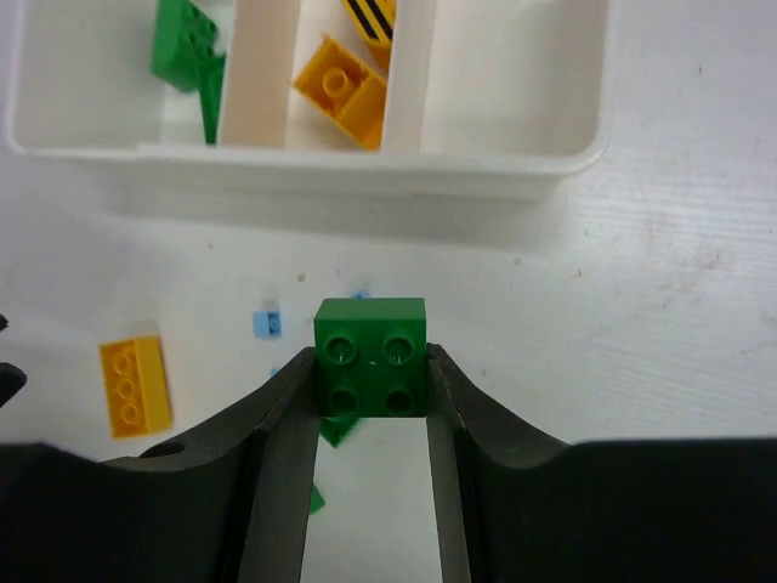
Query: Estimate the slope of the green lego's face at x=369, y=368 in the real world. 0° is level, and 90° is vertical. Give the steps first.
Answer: Normal (right, down, forward): (0.00, 0.29, -0.96)
Up: (-0.28, -0.02, -0.96)
Result: 24 degrees.
